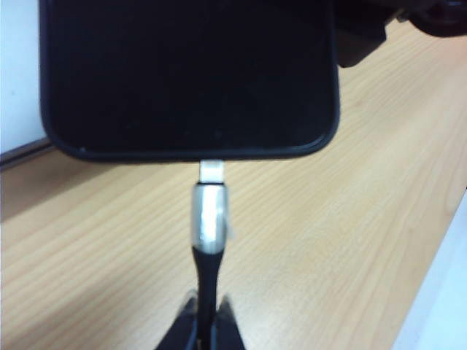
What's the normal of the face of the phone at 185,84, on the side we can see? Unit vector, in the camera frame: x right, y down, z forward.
x=0.13, y=-0.06, z=-0.99
